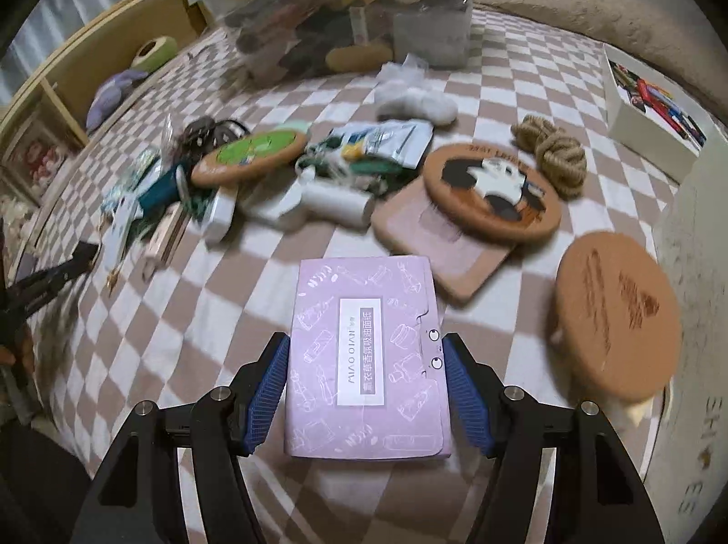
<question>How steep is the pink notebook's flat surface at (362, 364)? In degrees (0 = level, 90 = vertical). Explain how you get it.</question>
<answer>Normal (right, down, forward): [-0.08, -0.56, -0.82]
Up: [-0.17, -0.46, -0.87]
Result: 9 degrees</answer>
